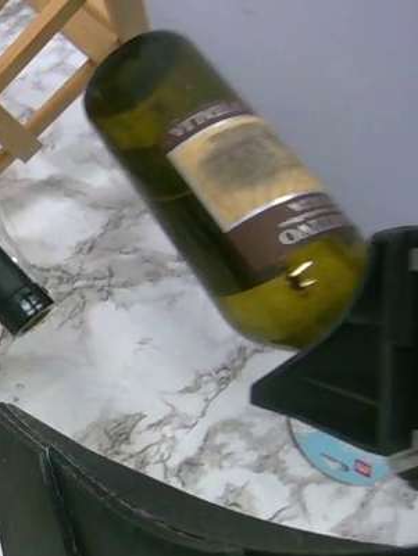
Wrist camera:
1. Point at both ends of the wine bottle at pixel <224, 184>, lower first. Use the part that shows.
<337, 332> and <118, 47>
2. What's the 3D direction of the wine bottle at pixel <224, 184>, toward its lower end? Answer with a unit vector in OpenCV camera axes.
[0.50, 0.82, -0.26]
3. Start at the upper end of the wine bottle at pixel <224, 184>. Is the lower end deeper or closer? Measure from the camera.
Closer
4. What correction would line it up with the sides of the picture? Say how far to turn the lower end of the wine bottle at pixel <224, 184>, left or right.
Turn it 38 degrees left
